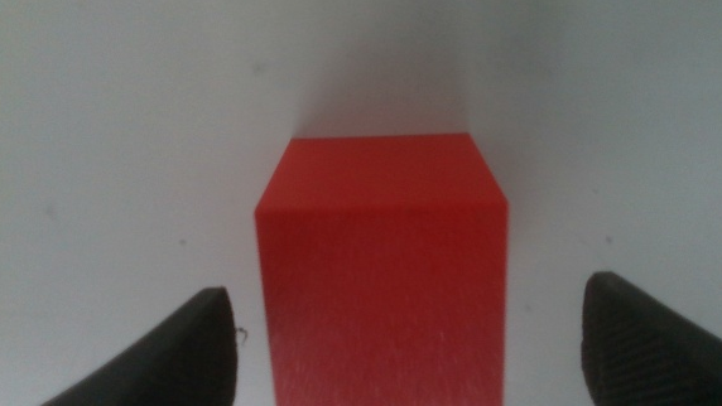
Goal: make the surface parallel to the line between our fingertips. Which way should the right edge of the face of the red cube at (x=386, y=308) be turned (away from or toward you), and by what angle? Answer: Turn it toward me by 1 degree
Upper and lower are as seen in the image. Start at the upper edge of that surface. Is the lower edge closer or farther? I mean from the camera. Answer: Farther
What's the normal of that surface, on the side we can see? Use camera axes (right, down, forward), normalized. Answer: (-0.03, 0.31, -0.95)
